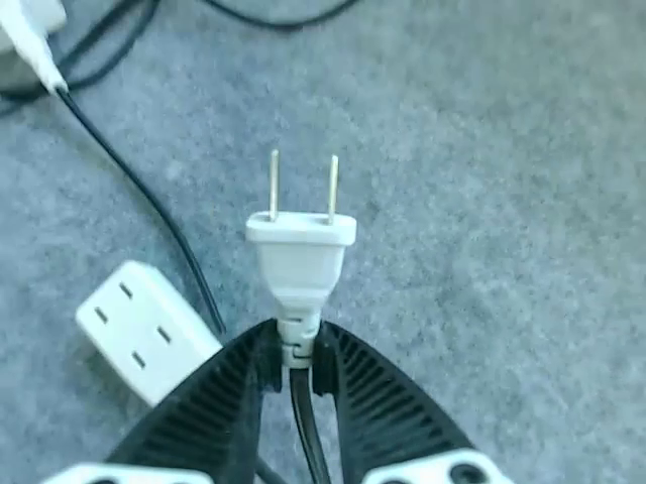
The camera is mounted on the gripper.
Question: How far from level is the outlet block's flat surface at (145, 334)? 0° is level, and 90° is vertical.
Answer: 8 degrees

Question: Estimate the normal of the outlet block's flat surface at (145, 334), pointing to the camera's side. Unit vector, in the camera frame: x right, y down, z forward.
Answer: [-0.02, -0.20, -0.98]

